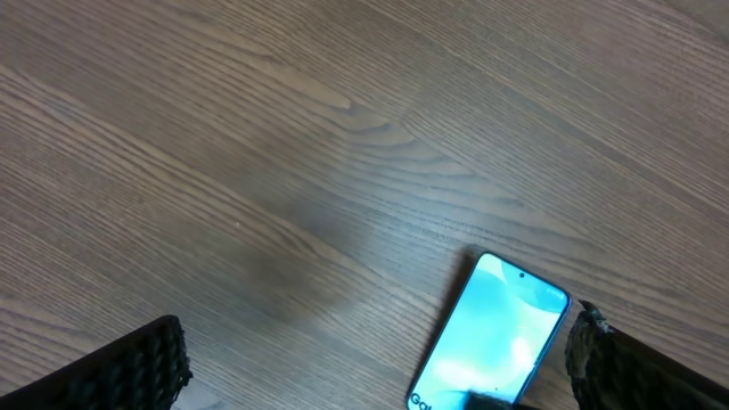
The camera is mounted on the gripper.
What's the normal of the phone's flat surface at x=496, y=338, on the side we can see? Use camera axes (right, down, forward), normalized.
x=0.03, y=-0.01, z=-1.00
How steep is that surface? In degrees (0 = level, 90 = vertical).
5°
